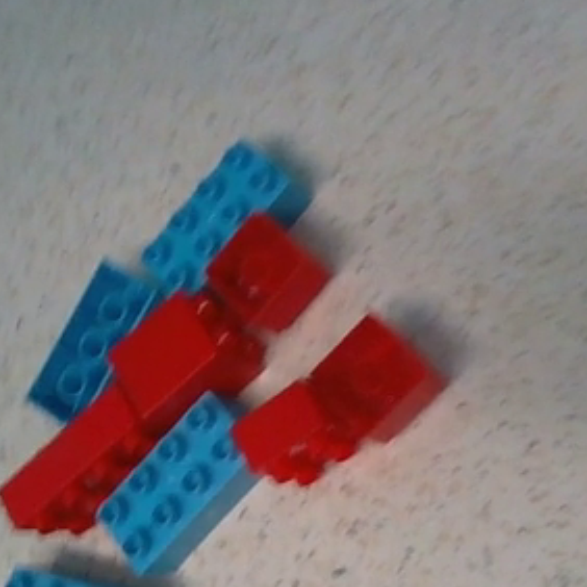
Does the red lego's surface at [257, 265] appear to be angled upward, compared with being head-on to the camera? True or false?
True.
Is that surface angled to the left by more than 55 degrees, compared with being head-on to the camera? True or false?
False.
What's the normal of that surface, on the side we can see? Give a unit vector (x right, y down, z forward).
[-0.48, -0.19, -0.85]
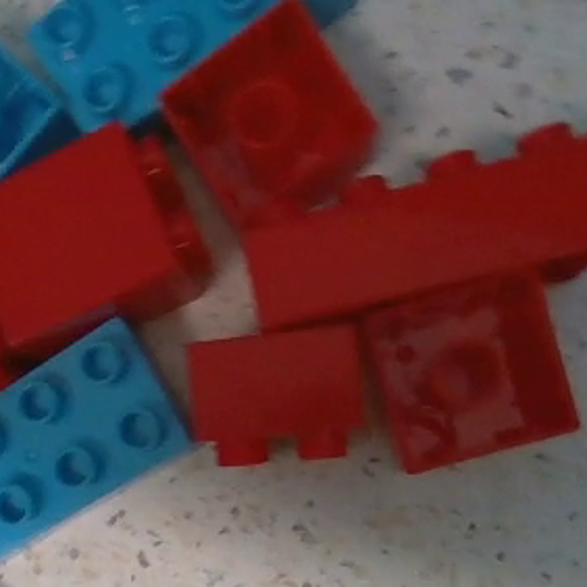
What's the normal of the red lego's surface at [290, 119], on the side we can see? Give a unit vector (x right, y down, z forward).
[-0.05, -0.21, -0.98]
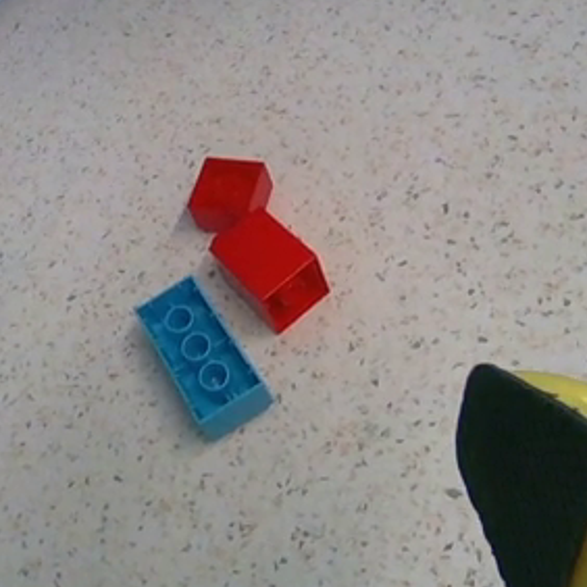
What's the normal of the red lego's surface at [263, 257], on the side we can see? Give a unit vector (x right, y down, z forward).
[-0.20, -0.47, -0.86]
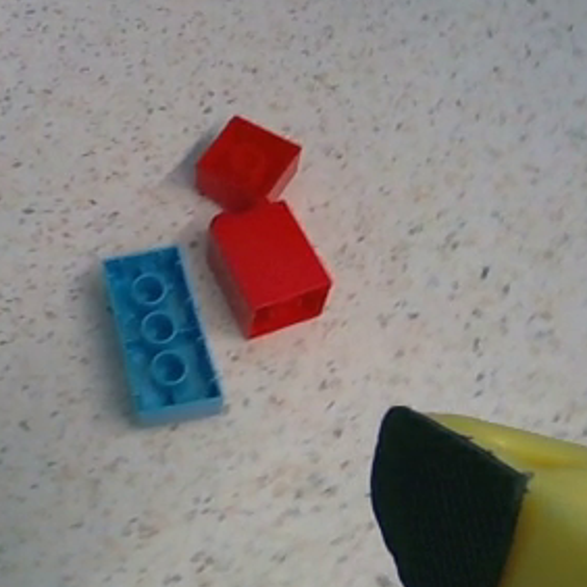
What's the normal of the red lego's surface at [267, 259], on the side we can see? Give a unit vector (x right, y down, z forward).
[0.12, -0.39, -0.91]
